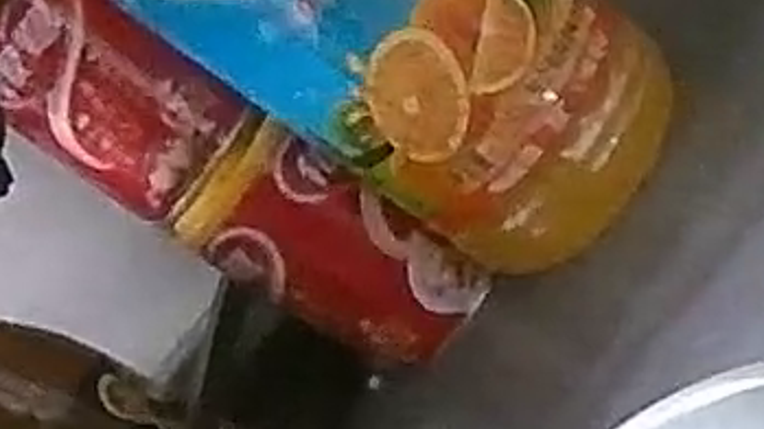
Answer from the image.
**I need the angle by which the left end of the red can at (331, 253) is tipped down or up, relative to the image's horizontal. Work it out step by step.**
Ends: left (206, 167); right (459, 339)
Result: 34 degrees up.

